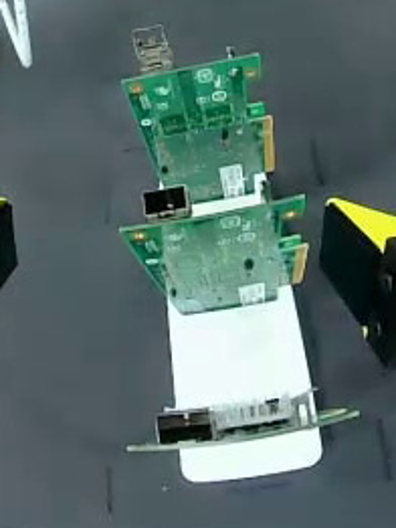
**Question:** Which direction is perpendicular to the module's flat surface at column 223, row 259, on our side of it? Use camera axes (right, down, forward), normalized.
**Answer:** (0.10, 0.92, -0.37)

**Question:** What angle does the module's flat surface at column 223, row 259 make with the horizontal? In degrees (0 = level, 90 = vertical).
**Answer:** 90 degrees

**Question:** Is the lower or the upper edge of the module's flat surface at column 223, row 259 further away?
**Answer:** Lower

